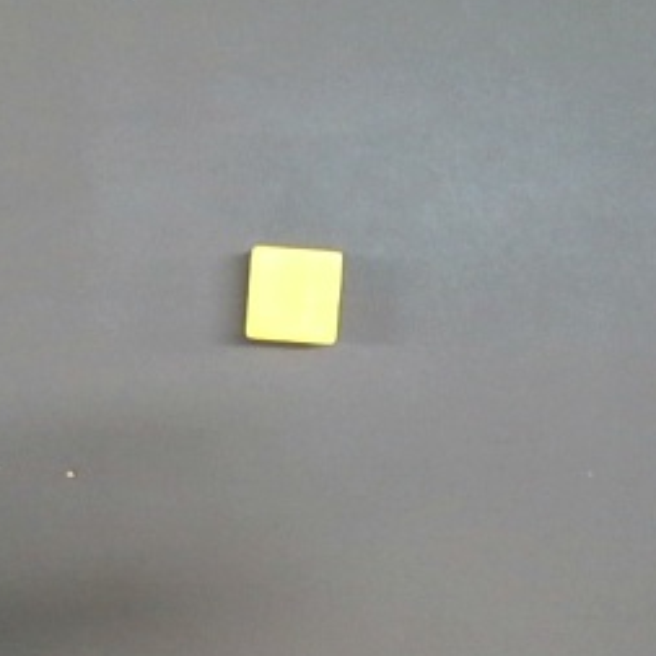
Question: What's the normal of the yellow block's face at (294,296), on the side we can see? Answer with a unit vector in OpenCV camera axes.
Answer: (0.04, 0.00, -1.00)

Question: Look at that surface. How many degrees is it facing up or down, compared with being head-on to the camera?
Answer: 2 degrees up

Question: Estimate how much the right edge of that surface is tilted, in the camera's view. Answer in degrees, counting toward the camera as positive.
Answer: 0

